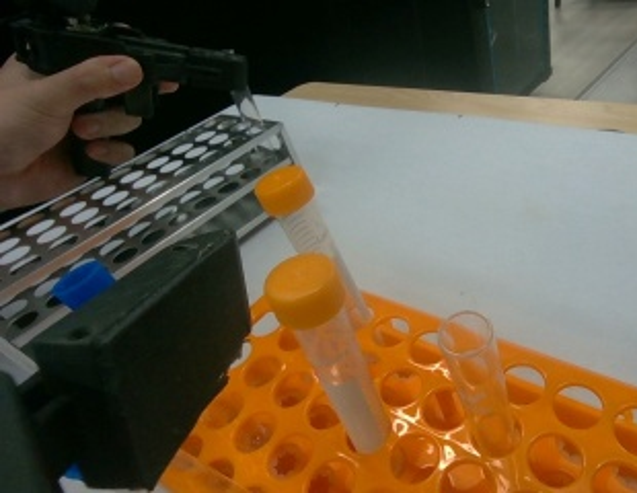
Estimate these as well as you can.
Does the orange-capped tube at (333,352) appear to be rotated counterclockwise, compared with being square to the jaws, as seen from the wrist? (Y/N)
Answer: Y
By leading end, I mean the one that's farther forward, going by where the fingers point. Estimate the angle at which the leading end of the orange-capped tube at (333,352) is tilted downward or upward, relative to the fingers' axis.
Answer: 69 degrees down.
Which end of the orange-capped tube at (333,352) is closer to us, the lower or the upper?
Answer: Upper.
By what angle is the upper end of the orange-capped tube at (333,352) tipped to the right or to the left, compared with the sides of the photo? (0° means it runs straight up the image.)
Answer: 25 degrees left.
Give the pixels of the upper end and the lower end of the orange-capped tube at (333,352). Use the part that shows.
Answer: (290,258) and (378,450)
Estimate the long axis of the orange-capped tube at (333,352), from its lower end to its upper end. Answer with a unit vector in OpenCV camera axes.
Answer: x=-0.29, y=-0.77, z=-0.57
